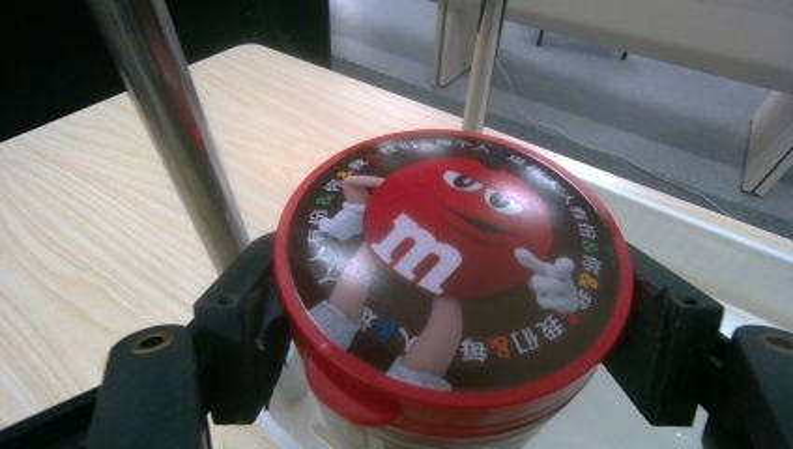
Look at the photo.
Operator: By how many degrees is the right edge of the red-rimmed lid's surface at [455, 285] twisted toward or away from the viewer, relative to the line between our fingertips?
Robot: 2° away from the viewer
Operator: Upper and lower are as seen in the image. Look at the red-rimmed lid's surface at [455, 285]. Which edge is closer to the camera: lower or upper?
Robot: the lower edge
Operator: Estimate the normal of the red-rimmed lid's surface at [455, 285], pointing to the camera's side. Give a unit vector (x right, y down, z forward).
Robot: (0.05, -0.67, -0.75)
